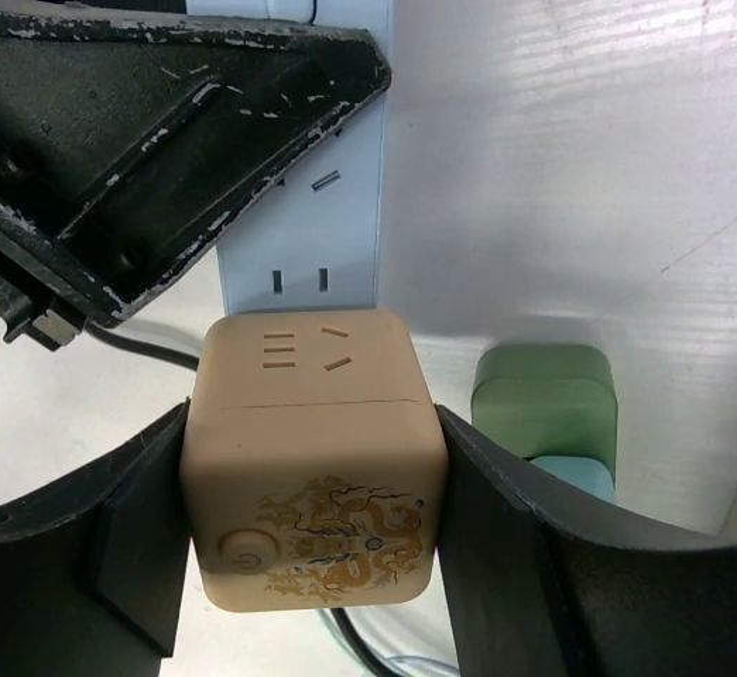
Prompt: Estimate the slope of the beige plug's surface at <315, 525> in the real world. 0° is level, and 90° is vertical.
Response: 31°

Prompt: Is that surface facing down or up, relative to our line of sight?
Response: down

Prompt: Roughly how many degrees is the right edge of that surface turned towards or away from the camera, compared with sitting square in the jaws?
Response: 3° away from the camera

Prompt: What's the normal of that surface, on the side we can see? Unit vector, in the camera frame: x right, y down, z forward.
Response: x=0.13, y=0.50, z=-0.85

